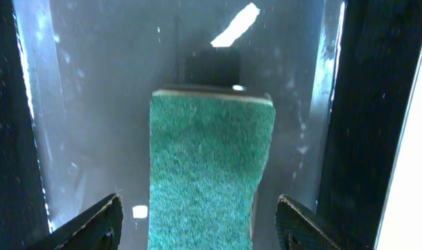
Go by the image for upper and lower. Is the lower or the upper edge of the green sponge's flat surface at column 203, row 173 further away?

The lower edge.

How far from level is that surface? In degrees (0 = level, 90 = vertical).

2°.

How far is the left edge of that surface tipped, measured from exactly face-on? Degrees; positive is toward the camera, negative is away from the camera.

-4

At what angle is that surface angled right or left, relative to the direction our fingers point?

Left by 4°.

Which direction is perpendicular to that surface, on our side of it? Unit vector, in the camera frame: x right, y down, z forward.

(-0.02, 0.22, -0.98)

